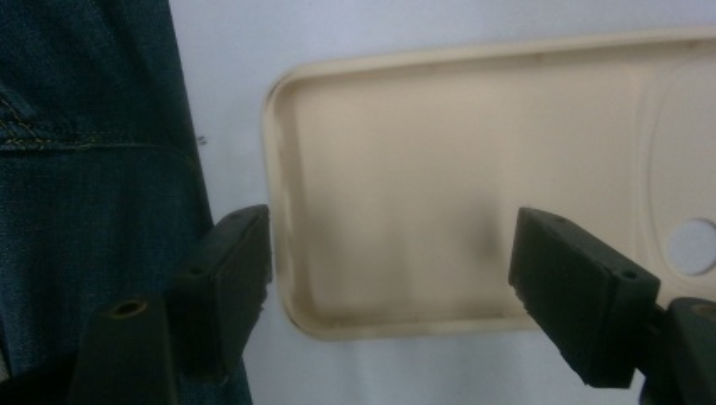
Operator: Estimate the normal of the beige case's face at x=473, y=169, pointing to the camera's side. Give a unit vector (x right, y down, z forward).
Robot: x=-0.05, y=0.10, z=-0.99
